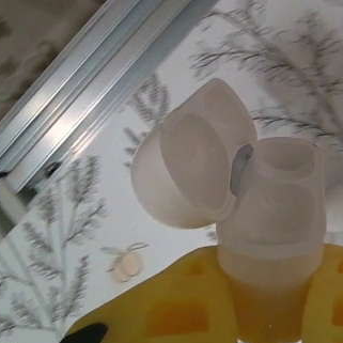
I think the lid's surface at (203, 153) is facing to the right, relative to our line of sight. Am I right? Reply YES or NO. YES
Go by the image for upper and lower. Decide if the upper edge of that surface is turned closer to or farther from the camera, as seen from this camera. Farther
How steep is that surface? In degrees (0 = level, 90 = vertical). 79 deg
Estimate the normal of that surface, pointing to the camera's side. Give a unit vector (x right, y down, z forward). x=0.72, y=-0.45, z=-0.53
